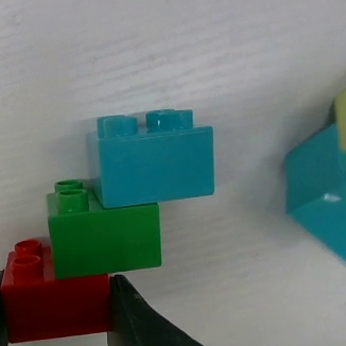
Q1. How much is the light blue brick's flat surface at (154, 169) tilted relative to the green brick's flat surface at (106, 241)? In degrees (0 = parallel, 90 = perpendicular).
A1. 1 deg

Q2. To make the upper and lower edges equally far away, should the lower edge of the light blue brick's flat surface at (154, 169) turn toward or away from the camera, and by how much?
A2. Turn it 9 deg toward the camera

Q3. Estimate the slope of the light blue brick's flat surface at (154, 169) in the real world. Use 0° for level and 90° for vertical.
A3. 2 deg

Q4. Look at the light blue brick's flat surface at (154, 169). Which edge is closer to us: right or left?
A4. The left edge

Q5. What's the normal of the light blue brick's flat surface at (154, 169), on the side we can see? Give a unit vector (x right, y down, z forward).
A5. x=0.26, y=0.16, z=-0.95

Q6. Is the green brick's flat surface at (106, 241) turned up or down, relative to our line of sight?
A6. Down

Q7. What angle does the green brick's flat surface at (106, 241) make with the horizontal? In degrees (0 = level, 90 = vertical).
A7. 4 deg

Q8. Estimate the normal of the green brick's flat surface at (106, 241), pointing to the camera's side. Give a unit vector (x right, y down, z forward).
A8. x=0.24, y=0.15, z=-0.96

